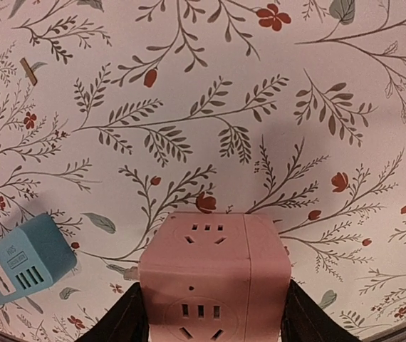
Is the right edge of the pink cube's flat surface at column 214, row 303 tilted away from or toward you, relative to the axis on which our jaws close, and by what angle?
2° toward
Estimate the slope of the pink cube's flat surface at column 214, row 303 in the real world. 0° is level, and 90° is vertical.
8°
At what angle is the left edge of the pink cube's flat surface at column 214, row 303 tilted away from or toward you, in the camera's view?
2° away
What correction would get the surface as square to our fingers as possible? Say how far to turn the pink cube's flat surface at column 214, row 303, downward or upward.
turn it 22° down
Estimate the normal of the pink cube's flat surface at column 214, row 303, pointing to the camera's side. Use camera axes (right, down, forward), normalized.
(-0.07, 0.06, -1.00)
